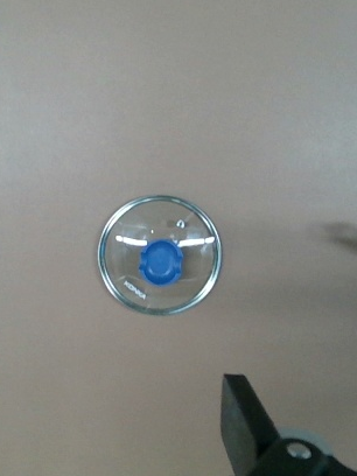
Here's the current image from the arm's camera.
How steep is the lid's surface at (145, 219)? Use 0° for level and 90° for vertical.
0 deg.

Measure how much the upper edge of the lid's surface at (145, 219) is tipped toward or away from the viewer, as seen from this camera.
5 deg toward the viewer.

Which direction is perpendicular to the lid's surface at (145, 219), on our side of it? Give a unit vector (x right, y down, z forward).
[0.10, 0.13, -0.99]

